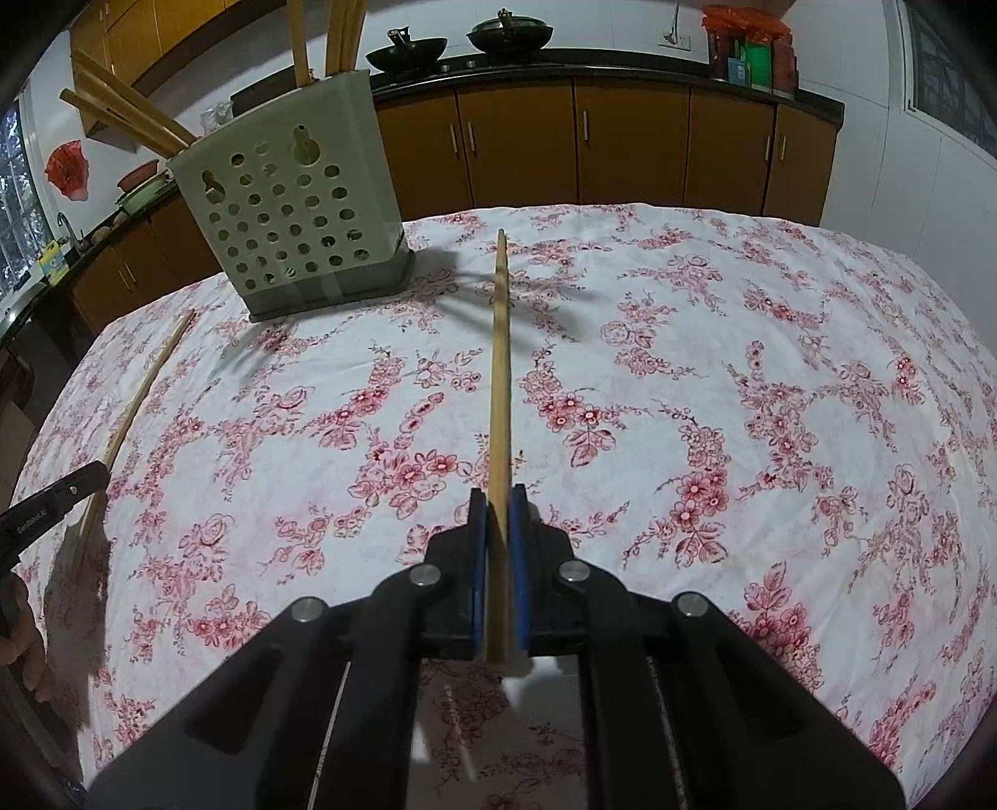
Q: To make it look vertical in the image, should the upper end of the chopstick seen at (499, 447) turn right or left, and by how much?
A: Turn it 1 degree left.
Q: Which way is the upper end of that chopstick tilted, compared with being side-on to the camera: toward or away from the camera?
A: Away.
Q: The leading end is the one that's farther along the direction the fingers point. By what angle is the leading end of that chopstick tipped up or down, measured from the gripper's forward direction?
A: 34 degrees up.
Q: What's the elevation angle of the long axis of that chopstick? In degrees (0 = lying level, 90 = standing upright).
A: 1 degree.
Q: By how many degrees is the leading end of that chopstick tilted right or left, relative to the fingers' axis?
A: 1 degree right.
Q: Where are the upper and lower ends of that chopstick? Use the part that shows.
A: (501, 229) and (496, 663)
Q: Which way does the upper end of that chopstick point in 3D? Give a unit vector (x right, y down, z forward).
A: x=0.01, y=-0.75, z=0.66
